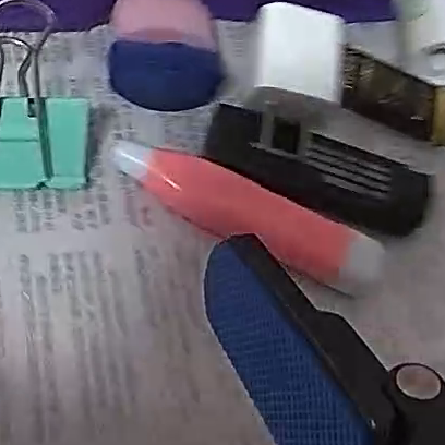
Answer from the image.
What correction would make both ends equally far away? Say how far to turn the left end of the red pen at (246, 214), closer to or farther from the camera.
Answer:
turn it farther from the camera by 7°
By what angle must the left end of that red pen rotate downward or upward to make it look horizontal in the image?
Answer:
turn it down by 26°
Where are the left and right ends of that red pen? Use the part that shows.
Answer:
(112, 149) and (379, 278)
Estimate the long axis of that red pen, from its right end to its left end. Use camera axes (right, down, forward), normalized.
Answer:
(-0.89, -0.44, -0.08)
